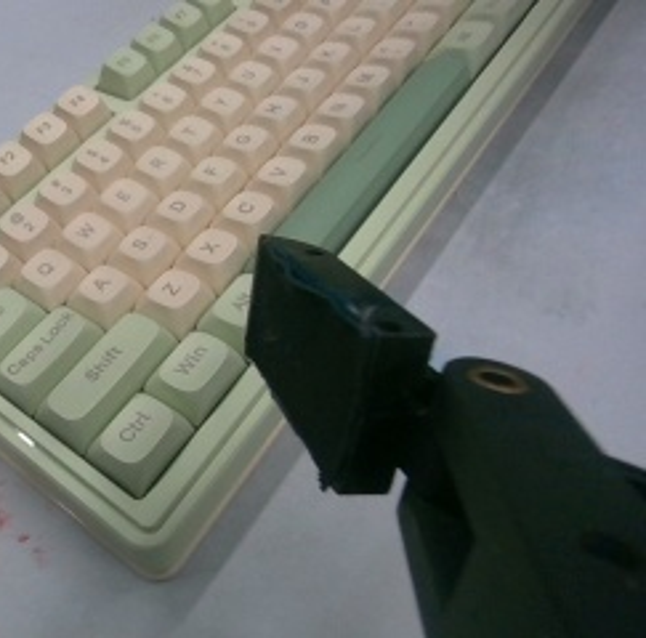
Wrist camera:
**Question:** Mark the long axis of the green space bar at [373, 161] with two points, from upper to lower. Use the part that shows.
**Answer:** [461, 56] and [300, 249]

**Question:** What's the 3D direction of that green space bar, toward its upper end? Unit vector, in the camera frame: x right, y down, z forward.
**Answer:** (0.48, -0.68, 0.56)

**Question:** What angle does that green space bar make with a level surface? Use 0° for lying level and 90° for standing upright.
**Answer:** 0 degrees

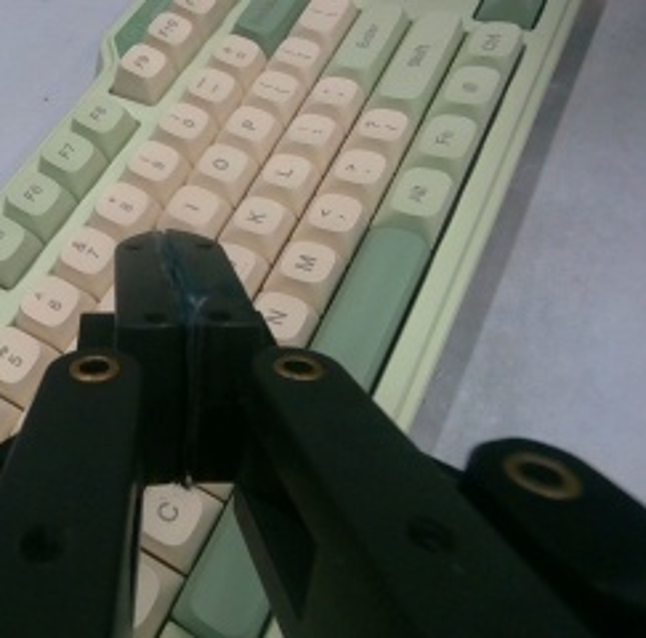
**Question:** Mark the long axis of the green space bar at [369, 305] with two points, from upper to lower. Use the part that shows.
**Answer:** [403, 229] and [336, 377]

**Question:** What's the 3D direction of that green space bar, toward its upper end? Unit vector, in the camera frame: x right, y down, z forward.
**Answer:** (0.37, -0.79, 0.49)

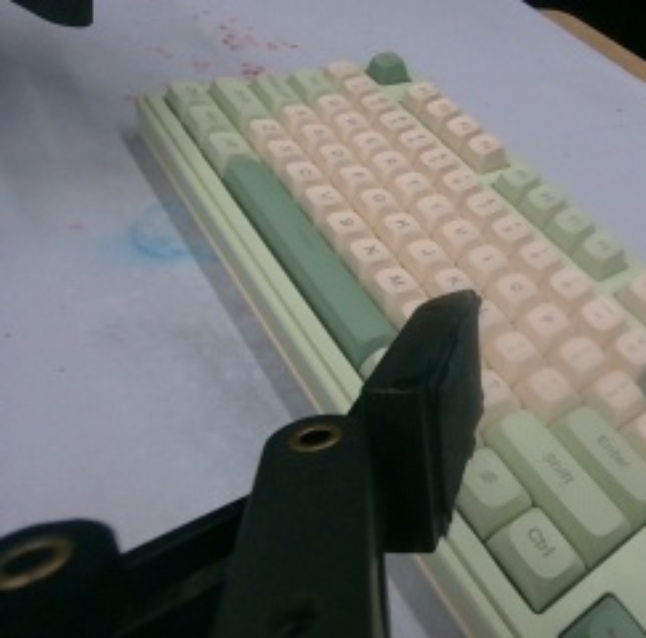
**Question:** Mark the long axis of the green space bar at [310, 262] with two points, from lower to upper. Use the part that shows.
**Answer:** [379, 353] and [233, 160]

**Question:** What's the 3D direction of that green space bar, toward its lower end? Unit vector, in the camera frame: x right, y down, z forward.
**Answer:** (0.42, 0.63, -0.65)

